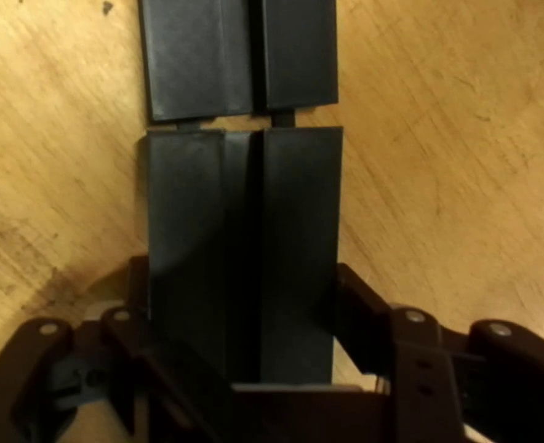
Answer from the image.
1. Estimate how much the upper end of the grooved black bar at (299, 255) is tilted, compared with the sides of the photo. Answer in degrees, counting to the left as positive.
-2
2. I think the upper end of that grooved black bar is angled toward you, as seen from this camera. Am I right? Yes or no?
Yes
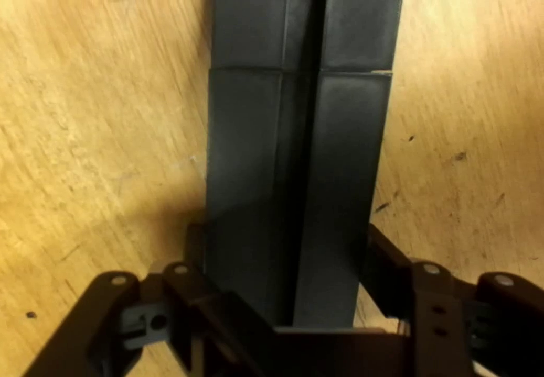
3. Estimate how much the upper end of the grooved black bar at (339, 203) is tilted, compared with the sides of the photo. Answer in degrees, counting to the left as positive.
-7
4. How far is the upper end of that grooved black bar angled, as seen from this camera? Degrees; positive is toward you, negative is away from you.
19
